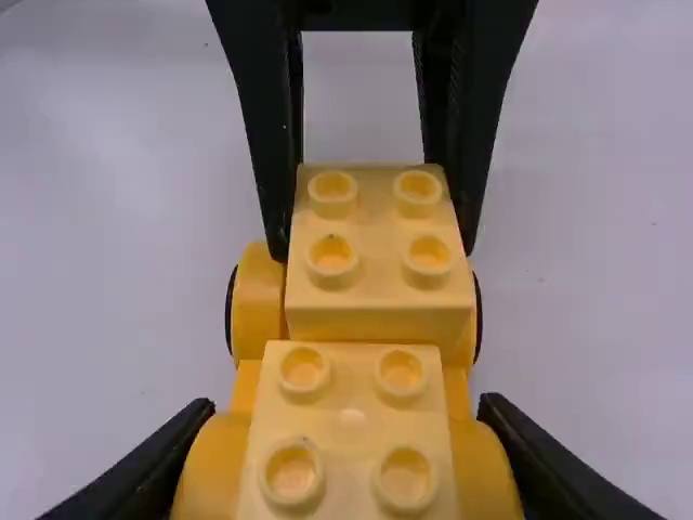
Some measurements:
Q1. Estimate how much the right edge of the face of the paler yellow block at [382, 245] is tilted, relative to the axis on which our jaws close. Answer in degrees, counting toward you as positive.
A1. -1

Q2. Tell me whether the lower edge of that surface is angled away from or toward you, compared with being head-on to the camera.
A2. Toward.

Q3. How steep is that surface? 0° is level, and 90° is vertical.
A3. 8°.

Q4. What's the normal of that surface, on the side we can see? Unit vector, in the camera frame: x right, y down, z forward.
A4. x=0.00, y=-0.57, z=-0.82

